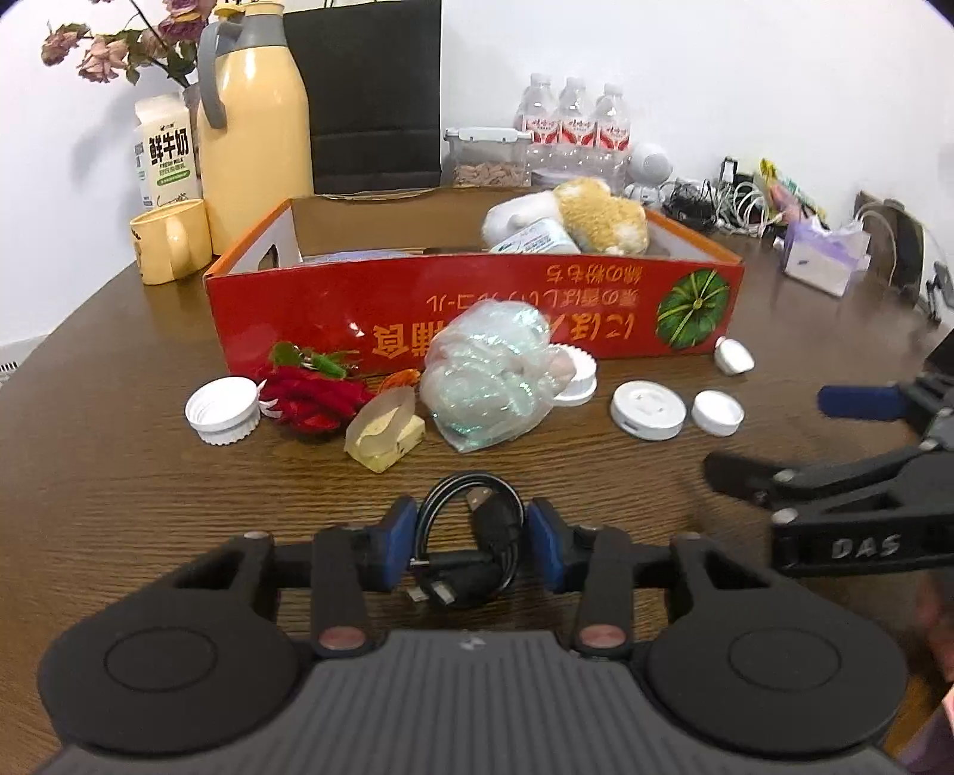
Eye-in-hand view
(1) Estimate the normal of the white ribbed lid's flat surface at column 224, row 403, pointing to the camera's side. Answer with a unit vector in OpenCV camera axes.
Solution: x=0.03, y=-0.78, z=-0.63
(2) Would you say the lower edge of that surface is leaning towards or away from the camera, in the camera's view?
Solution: Towards.
